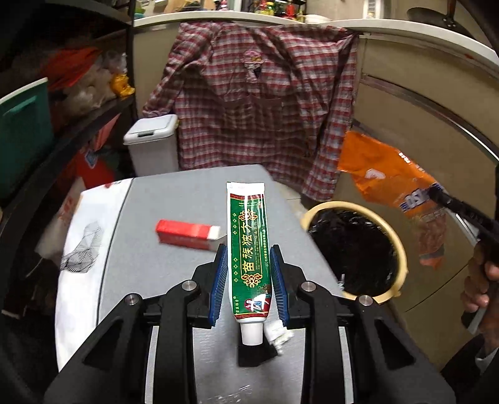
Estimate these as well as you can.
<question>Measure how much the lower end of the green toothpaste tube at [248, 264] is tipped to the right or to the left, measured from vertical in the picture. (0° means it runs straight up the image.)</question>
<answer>To the right by 3°</answer>
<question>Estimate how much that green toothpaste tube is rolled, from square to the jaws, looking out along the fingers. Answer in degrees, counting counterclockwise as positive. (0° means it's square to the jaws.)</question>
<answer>4</answer>
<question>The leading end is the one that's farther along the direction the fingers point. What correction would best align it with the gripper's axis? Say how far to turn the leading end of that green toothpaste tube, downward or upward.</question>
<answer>Turn it downward by 47°</answer>
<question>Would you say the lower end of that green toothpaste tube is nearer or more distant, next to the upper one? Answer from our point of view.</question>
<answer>Nearer</answer>
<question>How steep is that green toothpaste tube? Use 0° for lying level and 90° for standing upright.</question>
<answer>21°</answer>
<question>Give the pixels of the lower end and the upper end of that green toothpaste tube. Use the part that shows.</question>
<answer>[253, 345] and [244, 181]</answer>
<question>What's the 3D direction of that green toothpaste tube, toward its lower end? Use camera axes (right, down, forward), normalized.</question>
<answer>(0.06, 0.89, -0.46)</answer>
